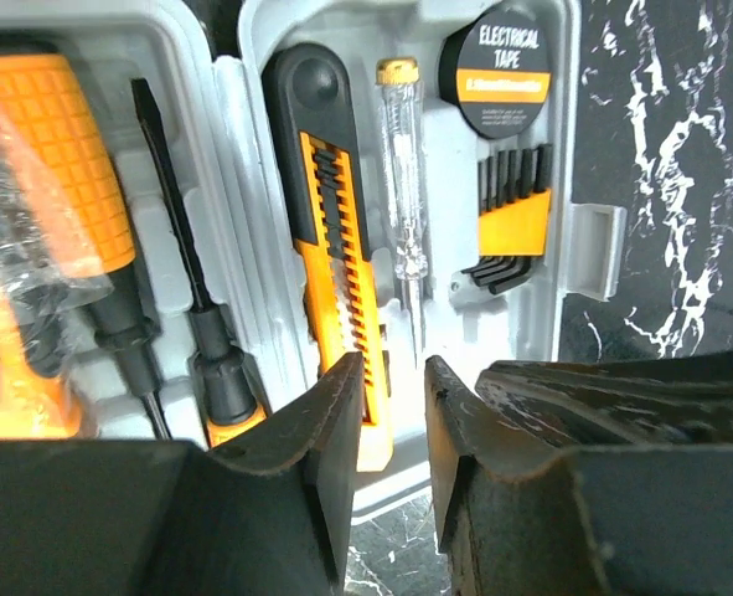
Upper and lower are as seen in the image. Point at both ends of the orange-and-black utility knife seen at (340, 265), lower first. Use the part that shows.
(387, 468) and (291, 45)
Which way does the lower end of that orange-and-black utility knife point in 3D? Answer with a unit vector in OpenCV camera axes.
(0.18, 0.89, 0.42)
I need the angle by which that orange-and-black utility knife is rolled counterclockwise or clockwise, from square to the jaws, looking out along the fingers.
CCW by 11°.
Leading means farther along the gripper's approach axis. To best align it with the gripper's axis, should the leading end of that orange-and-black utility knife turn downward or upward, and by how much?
Turn it down by 67°.
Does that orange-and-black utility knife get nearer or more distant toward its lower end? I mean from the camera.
More distant.
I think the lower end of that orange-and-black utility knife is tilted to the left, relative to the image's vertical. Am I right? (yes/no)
No.
